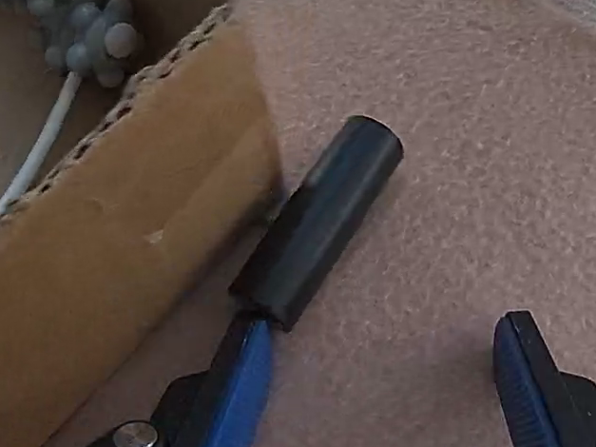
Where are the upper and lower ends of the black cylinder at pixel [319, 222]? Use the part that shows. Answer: [387, 127] and [251, 317]
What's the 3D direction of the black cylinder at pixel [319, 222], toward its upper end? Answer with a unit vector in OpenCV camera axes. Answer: [0.56, -0.77, 0.30]
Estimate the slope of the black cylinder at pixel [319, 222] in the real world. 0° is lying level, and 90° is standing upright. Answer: 1 degree
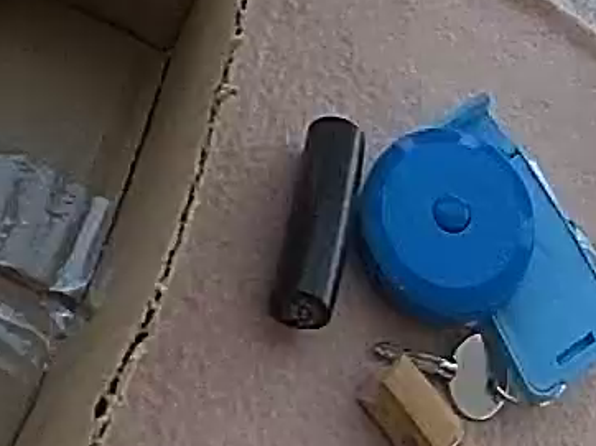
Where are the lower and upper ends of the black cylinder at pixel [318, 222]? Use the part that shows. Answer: [295, 329] and [336, 115]
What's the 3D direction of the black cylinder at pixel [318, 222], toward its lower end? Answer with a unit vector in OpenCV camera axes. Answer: [-0.18, 0.81, -0.55]
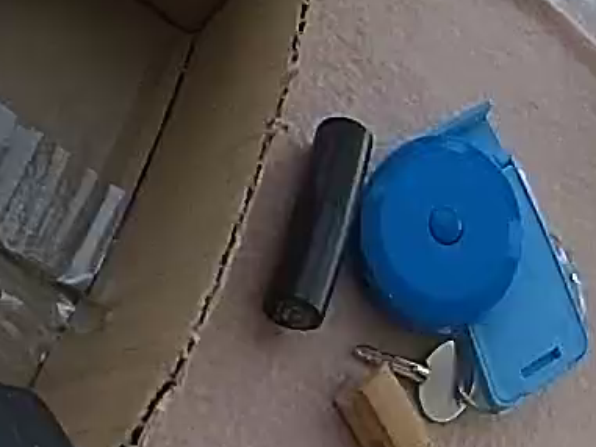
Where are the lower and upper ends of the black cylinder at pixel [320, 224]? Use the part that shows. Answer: [284, 329] and [349, 118]
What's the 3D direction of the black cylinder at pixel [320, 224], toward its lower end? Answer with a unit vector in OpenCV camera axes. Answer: [-0.27, 0.83, -0.49]
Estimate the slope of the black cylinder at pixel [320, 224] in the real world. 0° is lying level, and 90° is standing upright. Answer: 1 degree
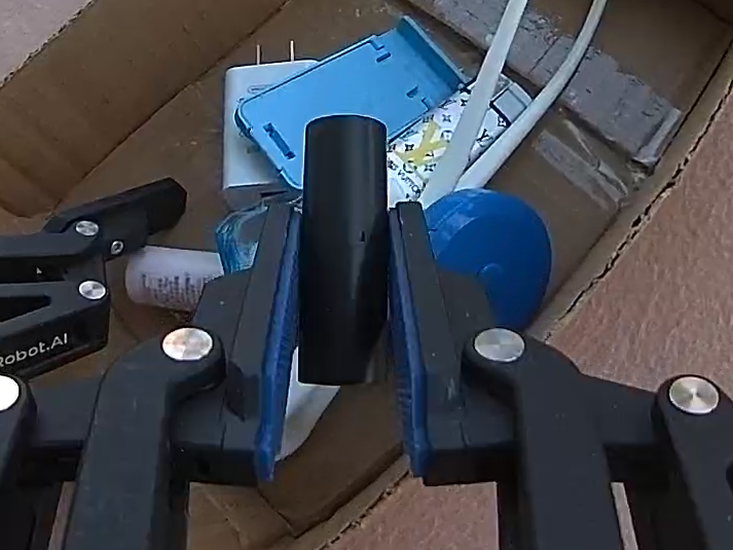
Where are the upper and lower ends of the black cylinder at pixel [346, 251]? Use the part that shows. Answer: [354, 114] and [338, 386]
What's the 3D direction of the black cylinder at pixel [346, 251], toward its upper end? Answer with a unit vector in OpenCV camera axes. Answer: [0.05, -1.00, 0.02]
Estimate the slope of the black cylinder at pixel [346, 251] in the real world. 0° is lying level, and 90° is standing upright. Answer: 11 degrees
